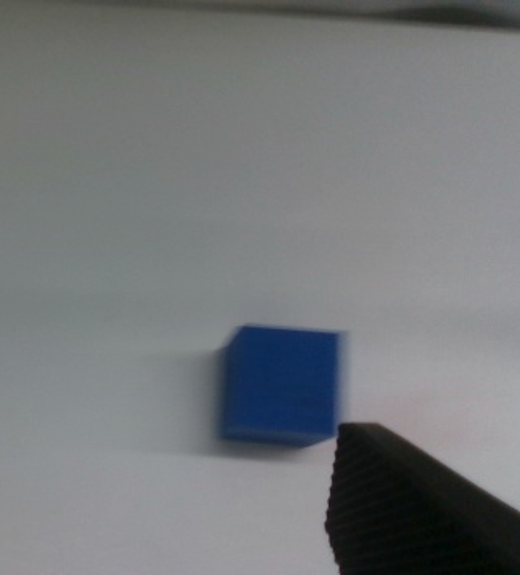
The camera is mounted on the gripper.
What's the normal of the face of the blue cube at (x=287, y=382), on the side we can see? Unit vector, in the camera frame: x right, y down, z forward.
x=0.22, y=-0.28, z=-0.93
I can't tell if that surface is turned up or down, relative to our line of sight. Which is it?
Up.
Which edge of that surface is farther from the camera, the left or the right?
Right.
